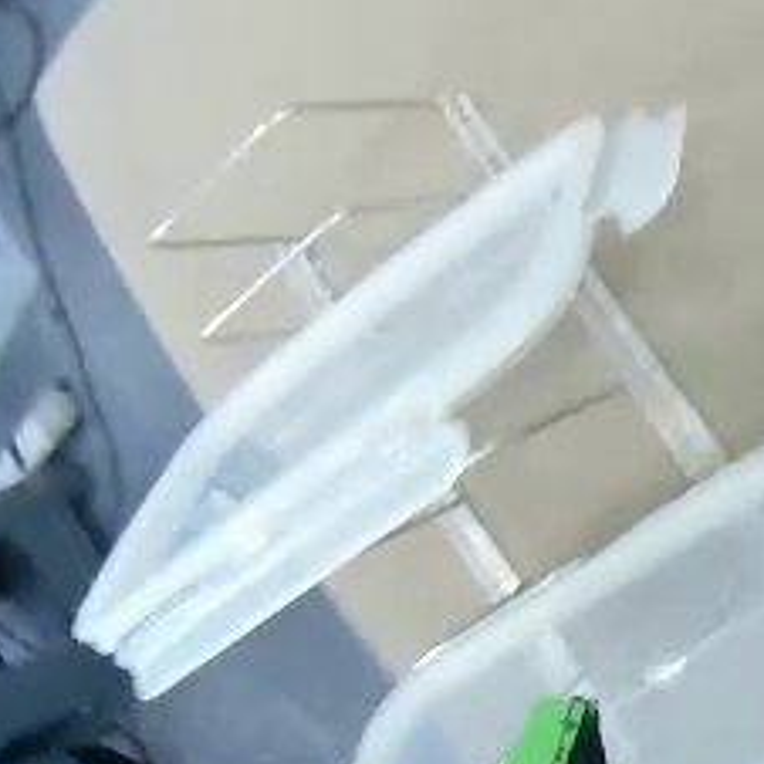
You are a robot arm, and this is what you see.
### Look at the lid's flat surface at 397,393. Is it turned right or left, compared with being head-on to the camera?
Left

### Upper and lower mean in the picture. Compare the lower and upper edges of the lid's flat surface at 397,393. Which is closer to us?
Lower

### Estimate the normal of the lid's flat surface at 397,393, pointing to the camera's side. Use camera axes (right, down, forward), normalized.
(-0.69, -0.69, -0.20)

